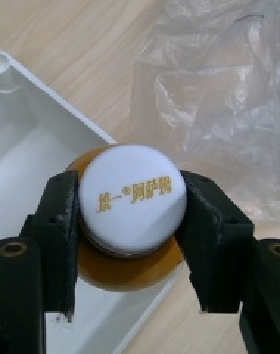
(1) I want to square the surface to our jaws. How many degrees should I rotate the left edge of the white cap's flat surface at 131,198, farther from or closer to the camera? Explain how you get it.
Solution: Normal (right, down, forward): x=0.12, y=-0.22, z=-0.97
Line between the fingertips: x=0.99, y=0.00, z=0.12
Result: 0°
